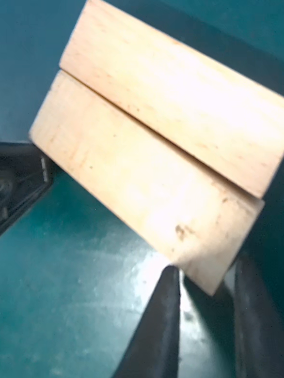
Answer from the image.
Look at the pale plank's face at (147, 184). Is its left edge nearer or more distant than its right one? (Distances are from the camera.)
More distant
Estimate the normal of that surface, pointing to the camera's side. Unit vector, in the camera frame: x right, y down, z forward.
x=-0.46, y=0.12, z=-0.88
